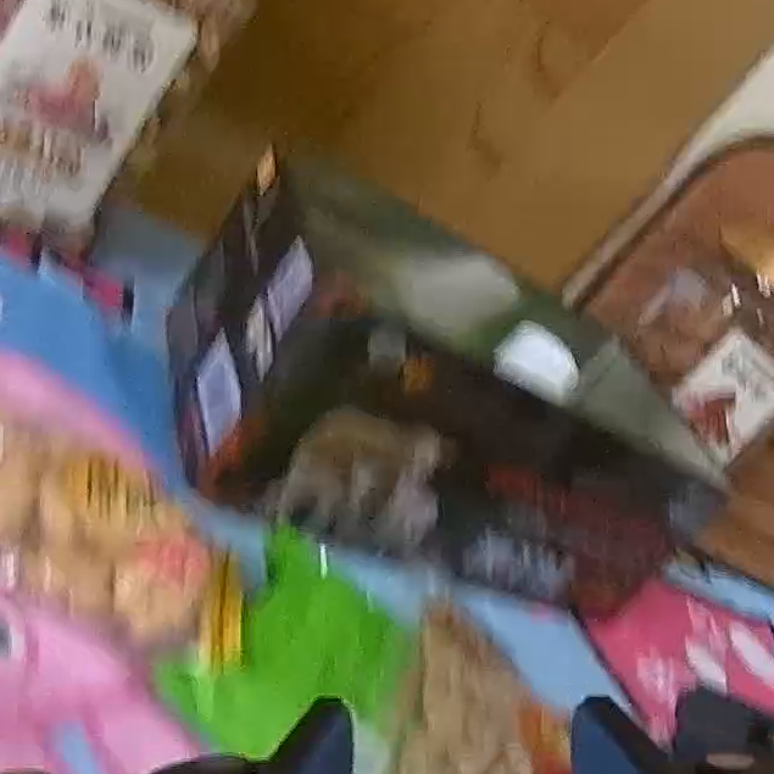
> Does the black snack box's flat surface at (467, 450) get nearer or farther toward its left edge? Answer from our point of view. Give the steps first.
Normal (right, down, forward): (0.28, 0.55, -0.79)
Result: nearer
